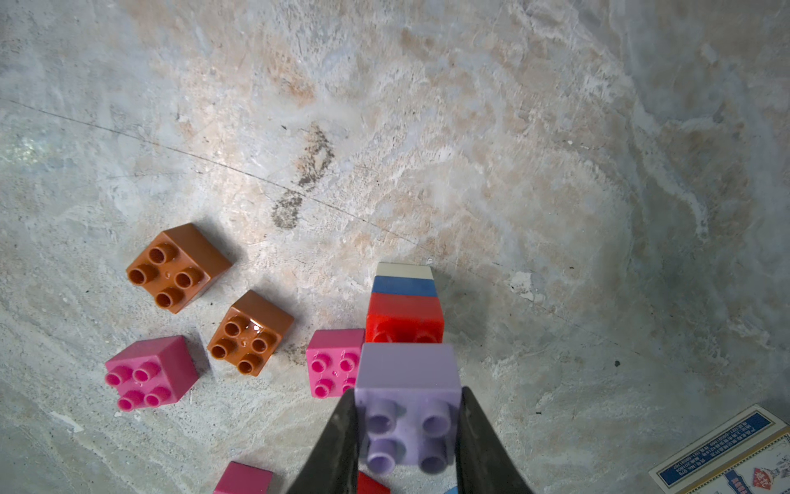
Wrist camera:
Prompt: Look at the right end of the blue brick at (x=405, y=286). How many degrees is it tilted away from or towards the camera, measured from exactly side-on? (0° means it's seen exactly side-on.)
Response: 3° towards the camera

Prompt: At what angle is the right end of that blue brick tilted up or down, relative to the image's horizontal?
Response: 5° down

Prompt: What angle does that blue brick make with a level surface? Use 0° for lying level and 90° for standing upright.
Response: 7°

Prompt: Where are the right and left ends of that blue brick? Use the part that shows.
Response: (x=437, y=289) and (x=372, y=283)

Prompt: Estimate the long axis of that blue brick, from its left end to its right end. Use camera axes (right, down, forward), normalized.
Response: x=0.99, y=0.08, z=-0.11

